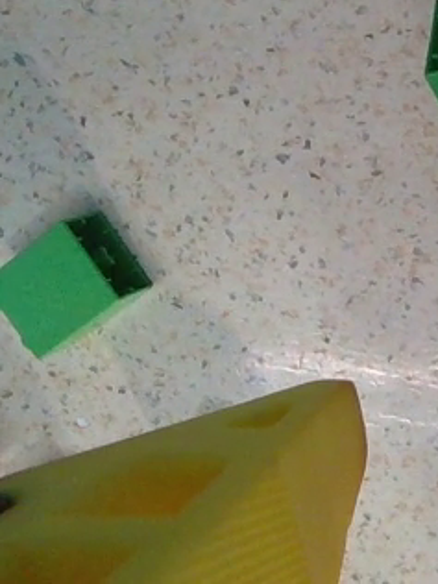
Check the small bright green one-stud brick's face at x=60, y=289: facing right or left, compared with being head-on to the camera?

left

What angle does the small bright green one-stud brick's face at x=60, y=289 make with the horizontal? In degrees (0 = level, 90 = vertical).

1 deg

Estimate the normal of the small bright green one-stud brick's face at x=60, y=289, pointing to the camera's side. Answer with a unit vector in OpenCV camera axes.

(-0.57, 0.27, -0.78)

